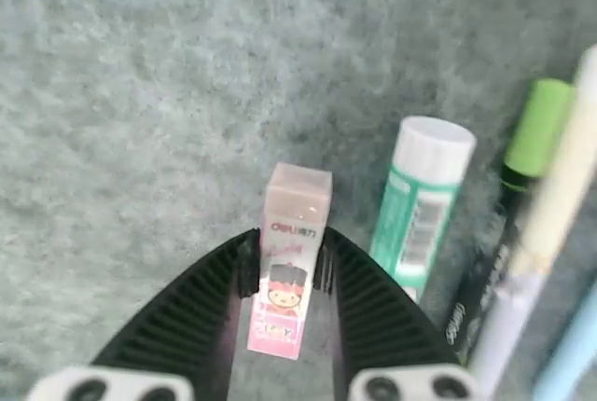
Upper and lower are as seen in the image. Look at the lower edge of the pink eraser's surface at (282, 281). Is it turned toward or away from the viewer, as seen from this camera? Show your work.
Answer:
Normal (right, down, forward): x=-0.04, y=0.45, z=-0.89
Result: away from the viewer
